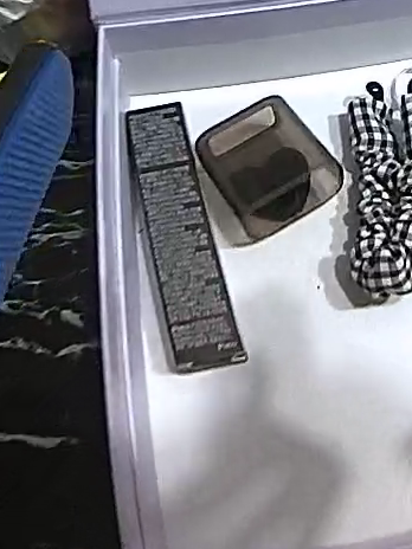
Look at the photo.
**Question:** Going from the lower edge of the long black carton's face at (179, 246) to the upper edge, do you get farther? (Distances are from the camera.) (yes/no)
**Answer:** Yes.

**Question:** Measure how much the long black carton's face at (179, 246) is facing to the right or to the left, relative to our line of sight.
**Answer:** 6° left.

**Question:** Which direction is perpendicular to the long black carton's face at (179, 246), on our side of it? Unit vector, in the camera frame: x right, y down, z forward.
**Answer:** (-0.07, -0.31, -0.95)

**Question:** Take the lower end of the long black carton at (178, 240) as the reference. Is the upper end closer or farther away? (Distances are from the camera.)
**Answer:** Farther away.

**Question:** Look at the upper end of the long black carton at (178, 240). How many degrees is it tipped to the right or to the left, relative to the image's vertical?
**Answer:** 14° left.

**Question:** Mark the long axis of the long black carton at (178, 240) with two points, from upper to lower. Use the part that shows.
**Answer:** (148, 107) and (212, 370)

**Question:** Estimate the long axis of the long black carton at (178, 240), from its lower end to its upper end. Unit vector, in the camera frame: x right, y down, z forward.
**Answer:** (-0.22, -0.92, 0.32)

